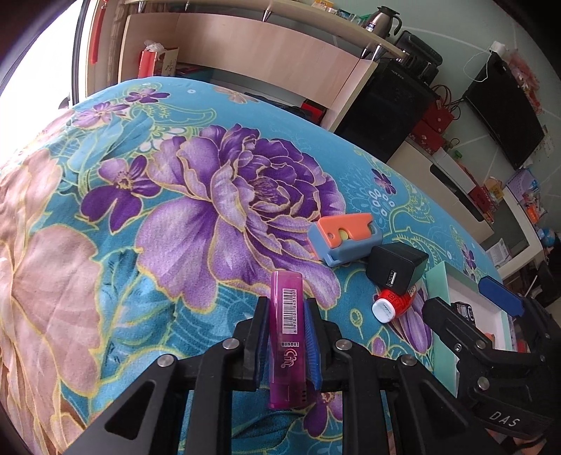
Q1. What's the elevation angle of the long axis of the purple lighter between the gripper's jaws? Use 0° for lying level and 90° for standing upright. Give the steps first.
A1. Ends: upper (285, 270); lower (290, 409)
Axis, lower to upper (right, down, forward): (-0.02, -0.81, 0.58)
Up: (0.37, -0.57, -0.73)
Result: 2 degrees

